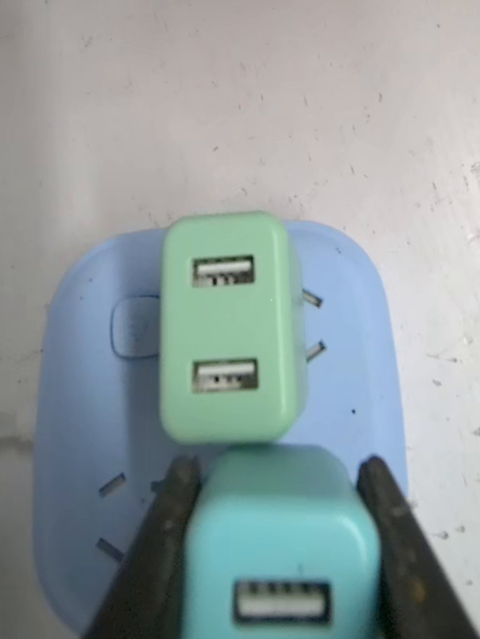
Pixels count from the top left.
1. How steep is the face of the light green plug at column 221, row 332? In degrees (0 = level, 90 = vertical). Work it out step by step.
Normal (right, down, forward): (-0.15, -0.03, -0.99)
Up: (-0.16, -0.04, -0.99)
Result: 1 deg.
